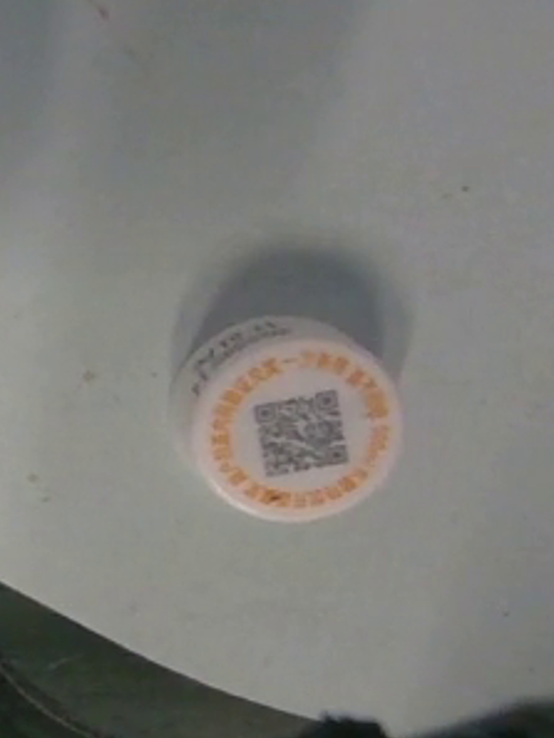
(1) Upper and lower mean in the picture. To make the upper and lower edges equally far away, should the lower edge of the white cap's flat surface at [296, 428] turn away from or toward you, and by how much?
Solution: turn it 16 degrees toward me
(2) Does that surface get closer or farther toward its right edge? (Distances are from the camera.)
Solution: farther
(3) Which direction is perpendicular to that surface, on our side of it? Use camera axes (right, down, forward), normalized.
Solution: (0.28, 0.22, -0.94)
